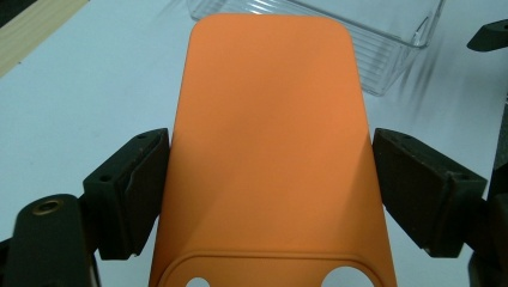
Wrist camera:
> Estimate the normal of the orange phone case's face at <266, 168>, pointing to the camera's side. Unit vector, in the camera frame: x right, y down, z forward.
[0.03, -0.40, -0.92]
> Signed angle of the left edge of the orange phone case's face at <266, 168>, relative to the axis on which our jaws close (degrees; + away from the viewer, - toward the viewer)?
-2
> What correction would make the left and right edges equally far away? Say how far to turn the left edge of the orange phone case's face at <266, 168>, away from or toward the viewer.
turn it 4° away from the viewer
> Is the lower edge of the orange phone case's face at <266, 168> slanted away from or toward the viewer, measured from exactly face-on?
toward
